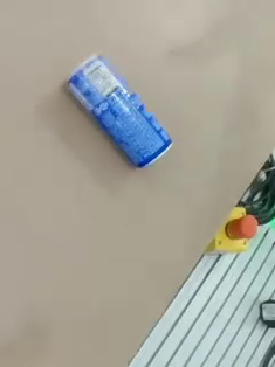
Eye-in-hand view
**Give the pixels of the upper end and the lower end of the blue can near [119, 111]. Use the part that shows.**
[78, 67] and [159, 156]

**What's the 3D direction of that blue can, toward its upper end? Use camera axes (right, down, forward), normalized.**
(-0.66, -0.72, -0.21)

